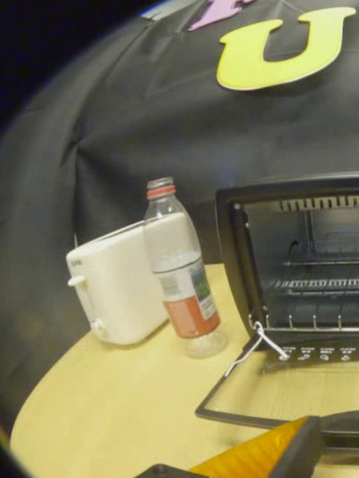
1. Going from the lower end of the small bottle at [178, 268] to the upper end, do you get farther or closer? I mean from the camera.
closer
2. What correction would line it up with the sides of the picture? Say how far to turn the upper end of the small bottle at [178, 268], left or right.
turn it right by 16 deg
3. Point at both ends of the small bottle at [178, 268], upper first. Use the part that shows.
[161, 177] and [212, 354]
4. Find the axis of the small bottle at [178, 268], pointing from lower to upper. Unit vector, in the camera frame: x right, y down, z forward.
x=-0.24, y=-0.96, z=-0.11
